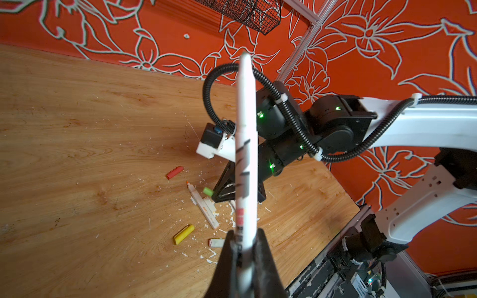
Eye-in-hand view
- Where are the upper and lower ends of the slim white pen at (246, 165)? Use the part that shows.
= (247, 52) and (246, 297)
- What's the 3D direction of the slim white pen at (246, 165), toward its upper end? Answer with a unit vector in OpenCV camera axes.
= (0.00, -1.00, 0.01)
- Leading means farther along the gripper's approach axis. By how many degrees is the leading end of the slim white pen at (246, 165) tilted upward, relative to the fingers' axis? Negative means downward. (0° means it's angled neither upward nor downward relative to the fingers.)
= 61
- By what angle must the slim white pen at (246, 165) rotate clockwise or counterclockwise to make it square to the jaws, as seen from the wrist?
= turn it 1° CCW
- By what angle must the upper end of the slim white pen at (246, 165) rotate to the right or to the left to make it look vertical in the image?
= 0°
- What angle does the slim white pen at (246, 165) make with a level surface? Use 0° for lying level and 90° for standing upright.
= 38°
